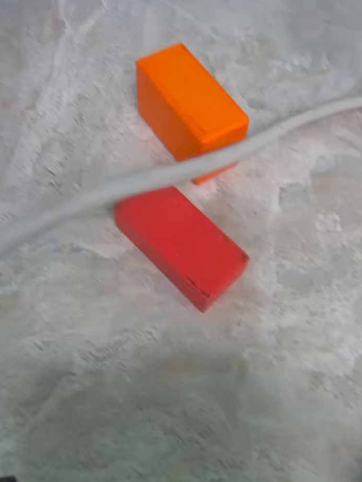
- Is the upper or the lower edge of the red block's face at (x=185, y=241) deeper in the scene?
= The upper edge.
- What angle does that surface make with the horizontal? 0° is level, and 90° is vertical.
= 3 degrees.
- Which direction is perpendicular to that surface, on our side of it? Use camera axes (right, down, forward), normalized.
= x=0.02, y=-0.49, z=-0.87
